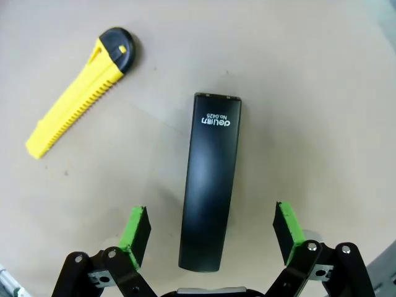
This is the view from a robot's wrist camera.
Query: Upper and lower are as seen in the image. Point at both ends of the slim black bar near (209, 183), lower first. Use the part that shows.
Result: (198, 271) and (219, 95)
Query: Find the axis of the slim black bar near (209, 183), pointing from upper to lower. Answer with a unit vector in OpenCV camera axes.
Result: [-0.11, 0.99, 0.06]
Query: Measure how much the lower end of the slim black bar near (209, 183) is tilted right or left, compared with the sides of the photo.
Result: Left by 7 degrees.
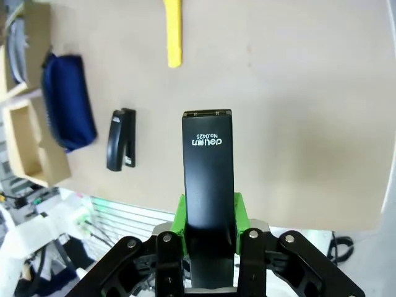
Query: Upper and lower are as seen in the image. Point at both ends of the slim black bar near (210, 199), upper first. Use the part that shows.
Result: (208, 110) and (211, 288)
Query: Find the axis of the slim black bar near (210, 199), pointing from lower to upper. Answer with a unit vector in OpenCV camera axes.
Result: [-0.03, -1.00, 0.00]
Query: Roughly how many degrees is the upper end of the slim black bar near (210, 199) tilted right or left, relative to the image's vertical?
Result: Left by 1 degree.
